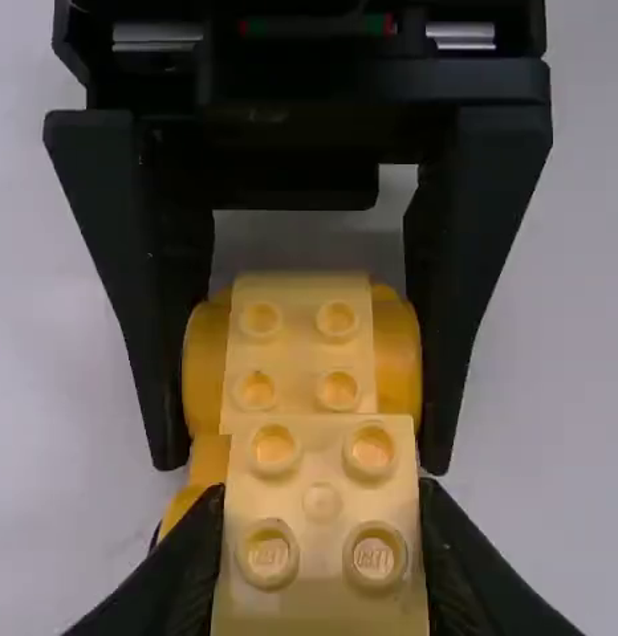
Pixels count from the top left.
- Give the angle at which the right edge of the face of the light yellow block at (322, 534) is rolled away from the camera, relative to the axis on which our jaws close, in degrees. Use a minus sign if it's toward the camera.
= -2
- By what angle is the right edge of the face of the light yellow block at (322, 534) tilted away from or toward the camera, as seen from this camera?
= 2 degrees toward
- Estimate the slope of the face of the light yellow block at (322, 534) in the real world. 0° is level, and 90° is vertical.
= 3 degrees
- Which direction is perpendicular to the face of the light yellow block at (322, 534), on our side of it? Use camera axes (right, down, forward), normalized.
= x=-0.05, y=-0.48, z=-0.87
